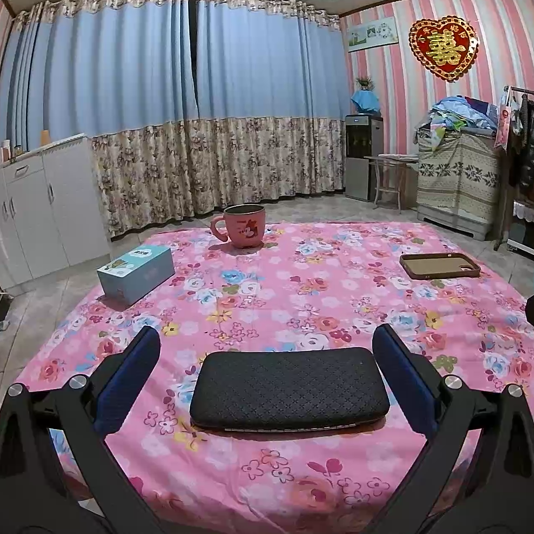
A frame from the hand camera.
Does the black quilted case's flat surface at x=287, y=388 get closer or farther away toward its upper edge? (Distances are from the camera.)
farther away
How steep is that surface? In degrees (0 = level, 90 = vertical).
1 deg
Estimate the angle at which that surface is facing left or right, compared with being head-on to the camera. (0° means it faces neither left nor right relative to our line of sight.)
left by 1 deg
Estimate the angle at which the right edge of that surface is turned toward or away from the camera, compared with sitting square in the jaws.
toward by 4 deg
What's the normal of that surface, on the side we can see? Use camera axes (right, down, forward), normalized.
(-0.06, -0.90, -0.44)
